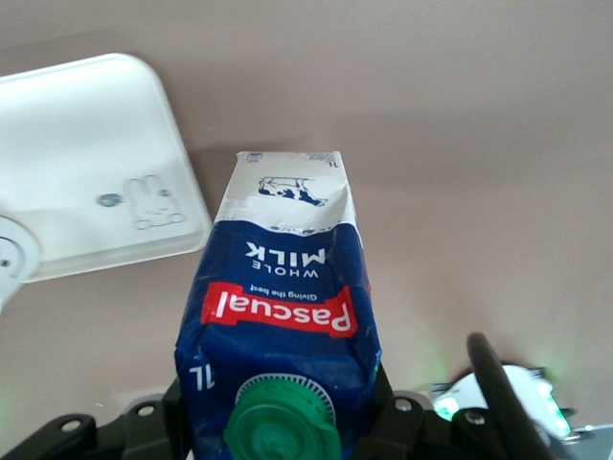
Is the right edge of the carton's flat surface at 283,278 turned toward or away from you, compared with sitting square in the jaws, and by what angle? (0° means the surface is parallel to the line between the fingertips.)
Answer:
7 degrees away.
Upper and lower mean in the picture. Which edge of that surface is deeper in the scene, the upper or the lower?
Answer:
Upper.
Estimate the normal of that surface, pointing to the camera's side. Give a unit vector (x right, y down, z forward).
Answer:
(0.11, -0.83, -0.54)
